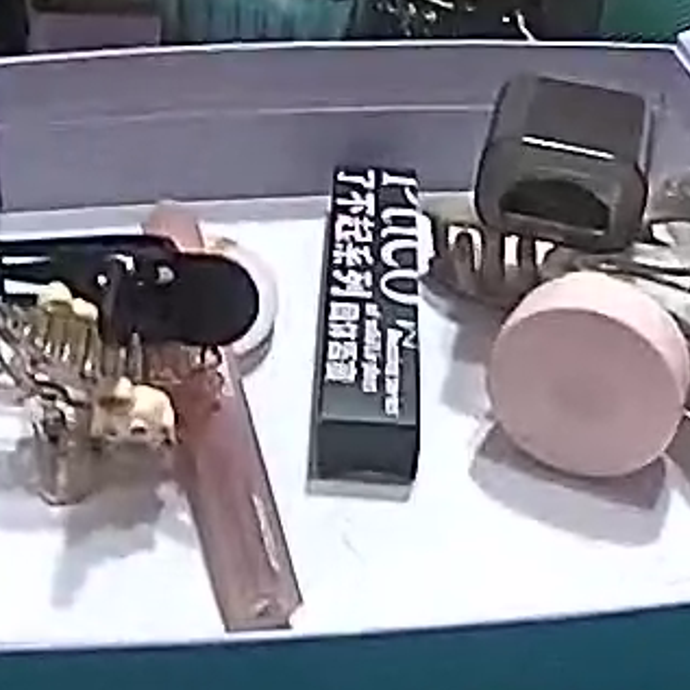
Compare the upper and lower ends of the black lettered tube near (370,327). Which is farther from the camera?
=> Upper
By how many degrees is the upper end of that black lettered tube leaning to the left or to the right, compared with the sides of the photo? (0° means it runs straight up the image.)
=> Right by 1°
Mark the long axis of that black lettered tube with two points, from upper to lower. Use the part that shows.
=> (374,164) and (366,489)
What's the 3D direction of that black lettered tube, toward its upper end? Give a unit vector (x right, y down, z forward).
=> [0.03, -0.66, 0.75]
